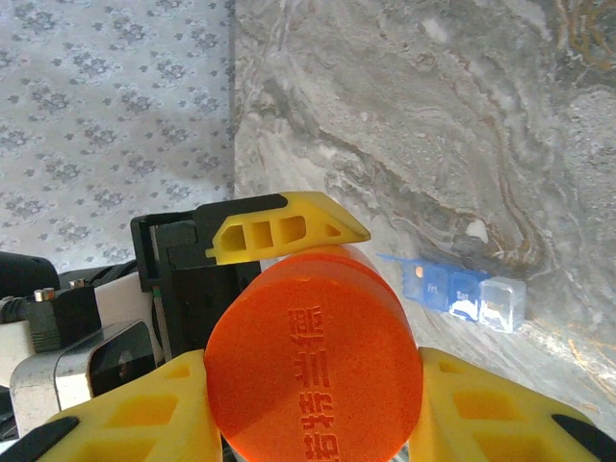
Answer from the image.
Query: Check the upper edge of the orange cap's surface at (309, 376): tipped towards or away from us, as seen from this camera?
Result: Towards us
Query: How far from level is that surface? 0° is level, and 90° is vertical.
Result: 51 degrees
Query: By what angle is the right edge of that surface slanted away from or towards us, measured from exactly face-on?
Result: 7 degrees towards us
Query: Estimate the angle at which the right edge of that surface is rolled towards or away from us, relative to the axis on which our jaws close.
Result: 6 degrees towards us
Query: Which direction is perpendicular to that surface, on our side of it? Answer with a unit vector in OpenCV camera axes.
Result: x=-0.11, y=0.07, z=-0.99
